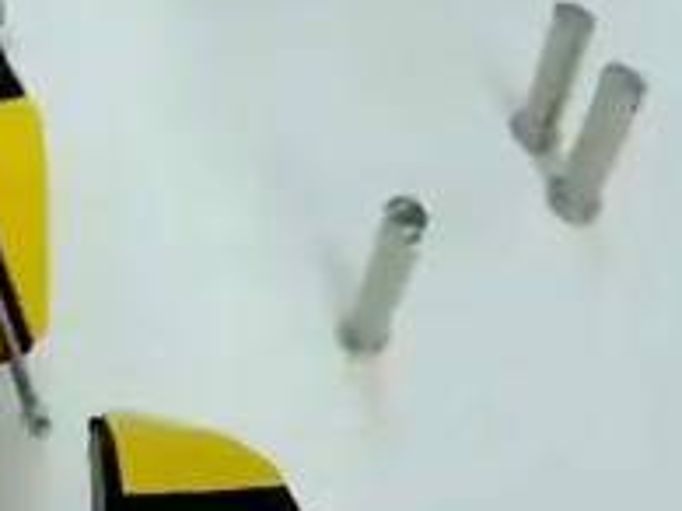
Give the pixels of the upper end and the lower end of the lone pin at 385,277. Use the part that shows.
413,198 and 354,354
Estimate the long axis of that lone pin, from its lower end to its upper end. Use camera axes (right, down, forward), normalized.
(0.17, -0.62, -0.76)
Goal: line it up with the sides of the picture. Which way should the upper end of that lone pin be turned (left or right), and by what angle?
turn it left by 21 degrees
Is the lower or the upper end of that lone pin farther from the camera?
lower
